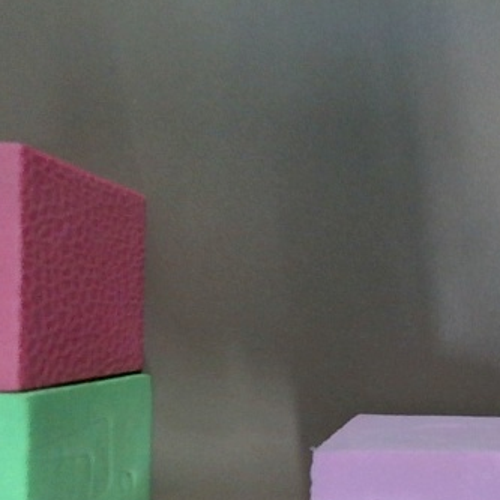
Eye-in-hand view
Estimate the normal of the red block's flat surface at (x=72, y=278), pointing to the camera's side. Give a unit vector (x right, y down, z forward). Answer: (0.95, -0.01, -0.31)
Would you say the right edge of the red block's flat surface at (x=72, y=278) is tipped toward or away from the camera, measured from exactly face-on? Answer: Away.
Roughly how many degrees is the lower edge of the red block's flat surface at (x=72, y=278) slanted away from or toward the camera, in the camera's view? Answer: Toward by 1 deg.
